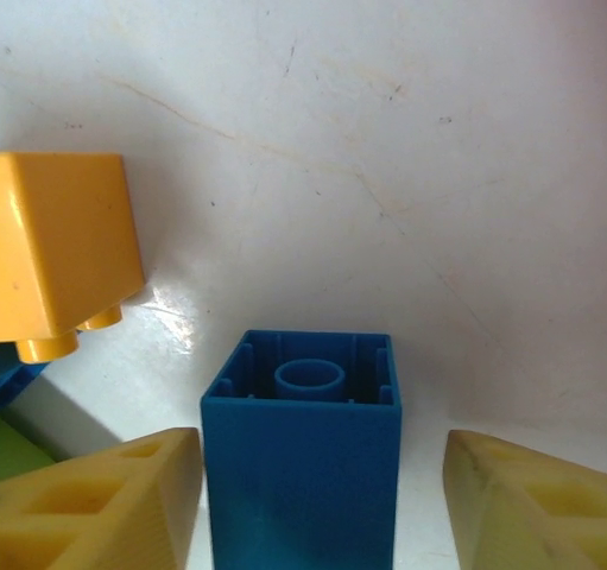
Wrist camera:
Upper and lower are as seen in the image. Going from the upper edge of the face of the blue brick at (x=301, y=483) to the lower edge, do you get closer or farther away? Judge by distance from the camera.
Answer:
farther away
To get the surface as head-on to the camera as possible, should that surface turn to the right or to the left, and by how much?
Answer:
turn it 7 degrees right
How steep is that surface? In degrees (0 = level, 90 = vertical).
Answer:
2 degrees
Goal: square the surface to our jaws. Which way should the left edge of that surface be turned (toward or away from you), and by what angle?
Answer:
turn it 4 degrees toward me
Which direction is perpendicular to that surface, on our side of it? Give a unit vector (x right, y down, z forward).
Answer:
(-0.10, 0.23, -0.97)
